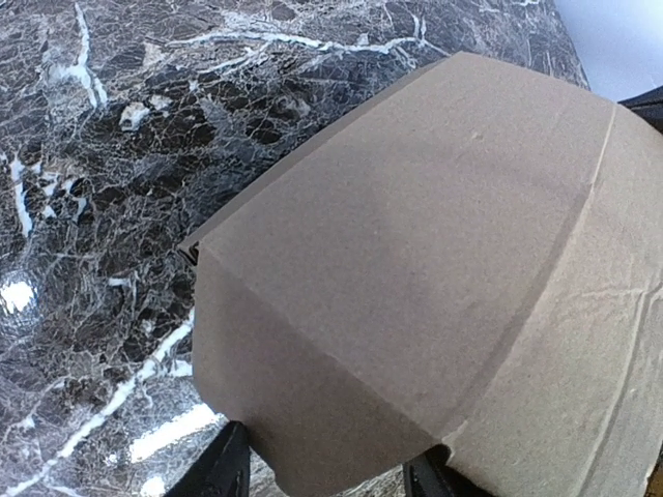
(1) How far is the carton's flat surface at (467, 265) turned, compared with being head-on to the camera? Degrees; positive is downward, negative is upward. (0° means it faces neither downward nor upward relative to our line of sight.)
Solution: -33
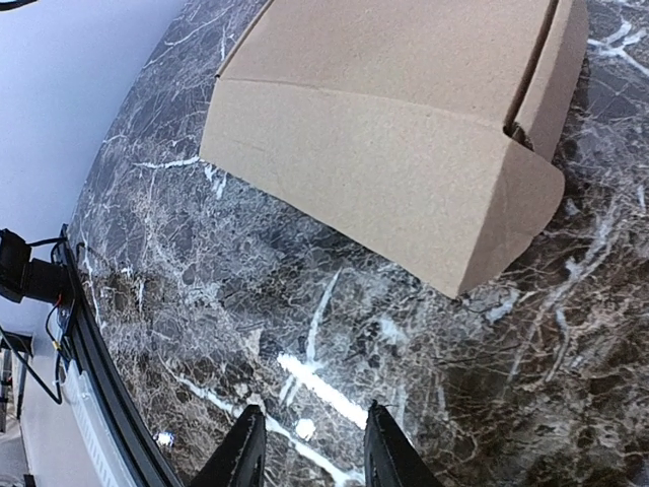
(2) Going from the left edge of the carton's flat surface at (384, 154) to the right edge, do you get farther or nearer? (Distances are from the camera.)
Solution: Nearer
